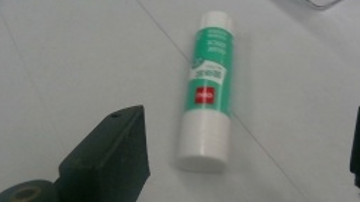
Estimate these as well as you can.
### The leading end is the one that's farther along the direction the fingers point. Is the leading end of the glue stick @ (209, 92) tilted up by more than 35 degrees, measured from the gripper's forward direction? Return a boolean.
true

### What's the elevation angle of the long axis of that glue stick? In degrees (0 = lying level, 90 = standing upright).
0 degrees

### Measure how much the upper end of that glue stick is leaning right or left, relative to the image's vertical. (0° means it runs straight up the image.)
right by 6 degrees

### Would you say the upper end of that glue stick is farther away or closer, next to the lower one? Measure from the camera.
farther away

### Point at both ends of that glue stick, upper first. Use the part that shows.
(217, 11) and (201, 171)

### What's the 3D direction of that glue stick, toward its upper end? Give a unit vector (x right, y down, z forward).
[0.13, -0.86, 0.49]

